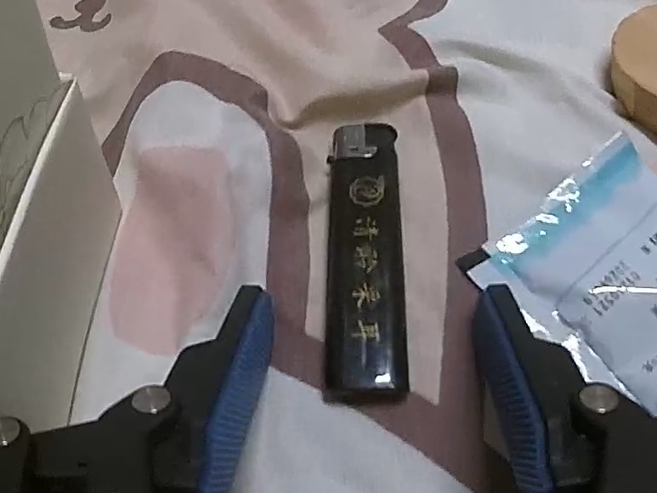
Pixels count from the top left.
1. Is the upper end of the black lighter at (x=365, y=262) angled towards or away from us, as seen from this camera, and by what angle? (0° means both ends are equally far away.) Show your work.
Ends: upper (x=365, y=123); lower (x=364, y=400)
Axis, lower to upper (right, down, forward): x=0.04, y=-0.87, z=0.48
Result: away by 29°
